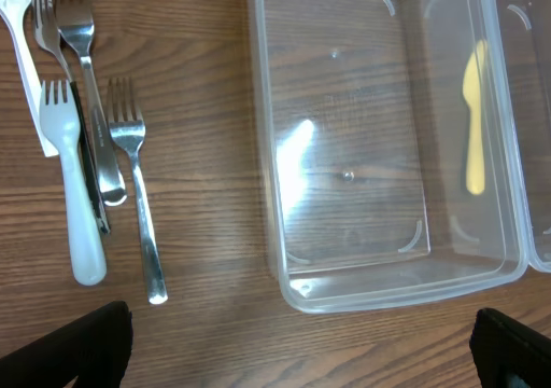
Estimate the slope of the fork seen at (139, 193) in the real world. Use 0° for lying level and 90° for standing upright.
2 degrees
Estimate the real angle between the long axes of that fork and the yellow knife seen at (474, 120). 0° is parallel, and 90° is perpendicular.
12 degrees
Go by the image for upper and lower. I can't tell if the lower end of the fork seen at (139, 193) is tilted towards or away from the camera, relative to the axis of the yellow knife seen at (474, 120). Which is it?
towards
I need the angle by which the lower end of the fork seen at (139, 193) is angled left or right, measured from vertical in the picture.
right by 10 degrees
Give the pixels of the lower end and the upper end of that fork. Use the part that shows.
(159, 303) and (119, 78)
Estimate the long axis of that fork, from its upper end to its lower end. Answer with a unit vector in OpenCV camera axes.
[0.19, 0.98, -0.05]
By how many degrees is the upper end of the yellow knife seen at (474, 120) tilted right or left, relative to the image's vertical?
left by 1 degree
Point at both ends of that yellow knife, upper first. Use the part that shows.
(473, 41) and (476, 194)
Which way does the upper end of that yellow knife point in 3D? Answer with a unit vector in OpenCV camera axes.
[-0.10, -0.99, -0.14]
